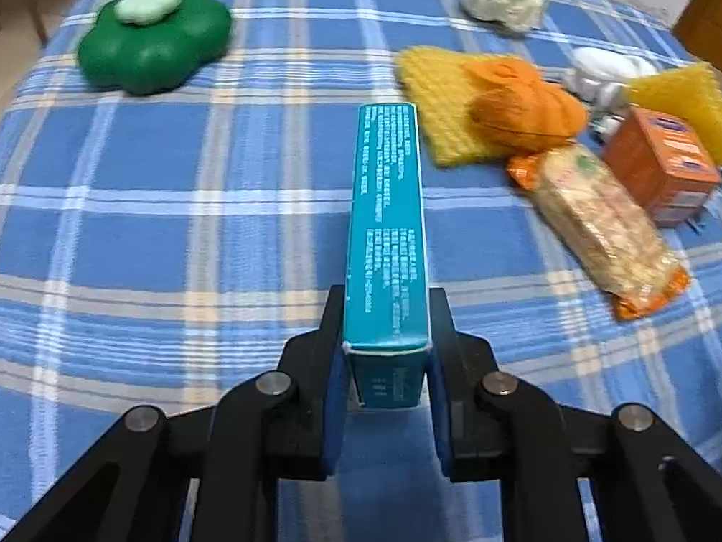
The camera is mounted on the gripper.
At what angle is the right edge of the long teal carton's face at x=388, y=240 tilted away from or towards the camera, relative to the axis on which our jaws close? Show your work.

Normal (right, down, forward): (-0.05, -0.42, -0.91)
Line between the fingertips: (1.00, 0.01, -0.06)
Result: 0 degrees

